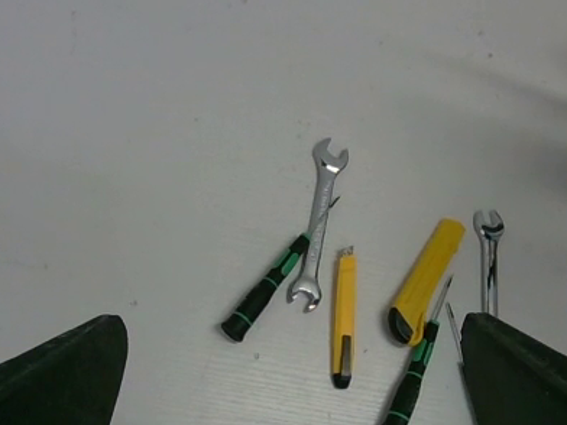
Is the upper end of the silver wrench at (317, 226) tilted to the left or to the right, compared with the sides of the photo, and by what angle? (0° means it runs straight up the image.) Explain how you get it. Ends: upper (333, 139); lower (302, 310)
Result: 10 deg to the right
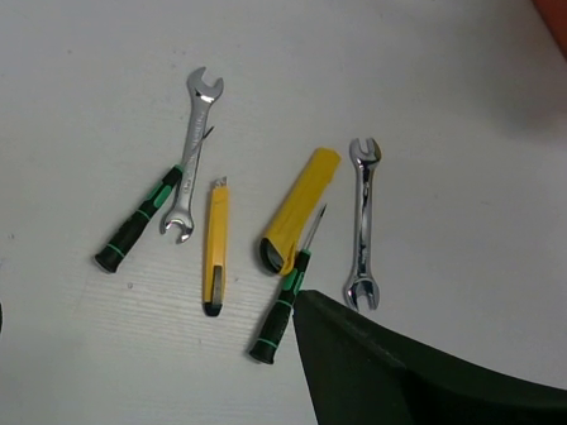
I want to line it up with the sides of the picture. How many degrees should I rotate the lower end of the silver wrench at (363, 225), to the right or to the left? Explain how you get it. Ends: lower (359, 310); upper (366, 138)
Result: turn it 2 deg to the right
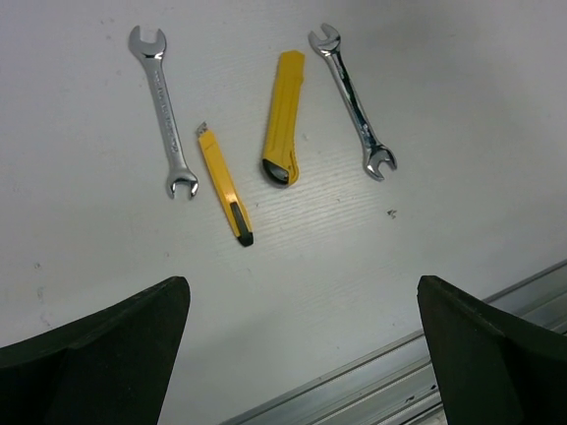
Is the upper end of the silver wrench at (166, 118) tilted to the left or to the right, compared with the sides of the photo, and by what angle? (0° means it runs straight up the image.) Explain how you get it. Ends: upper (142, 25); lower (186, 199)
Result: 14 deg to the left
